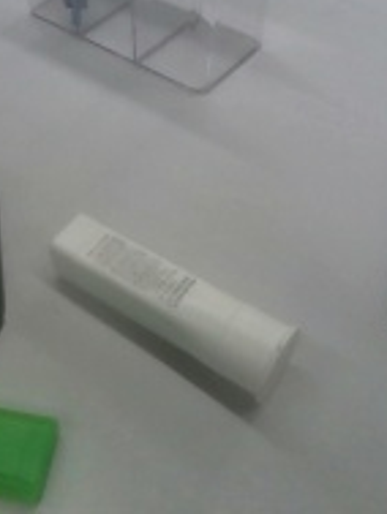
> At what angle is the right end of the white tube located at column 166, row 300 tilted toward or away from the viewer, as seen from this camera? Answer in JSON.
{"direction": "toward", "degrees": 21}
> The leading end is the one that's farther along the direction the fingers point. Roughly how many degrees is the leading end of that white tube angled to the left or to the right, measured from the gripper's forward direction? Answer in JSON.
{"direction": "left", "degrees": 55}
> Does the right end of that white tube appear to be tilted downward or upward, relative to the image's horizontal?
Down
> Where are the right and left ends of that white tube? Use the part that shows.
column 281, row 367 and column 56, row 236
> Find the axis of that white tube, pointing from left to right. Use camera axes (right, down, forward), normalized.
[0.83, 0.44, -0.34]
